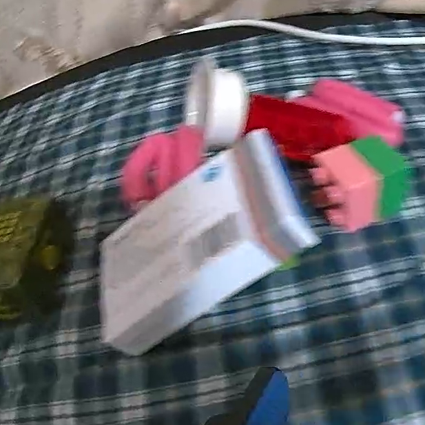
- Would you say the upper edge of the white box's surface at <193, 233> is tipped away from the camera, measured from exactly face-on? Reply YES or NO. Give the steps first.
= Normal (right, down, forward): x=-0.57, y=-0.56, z=-0.61
Result: YES
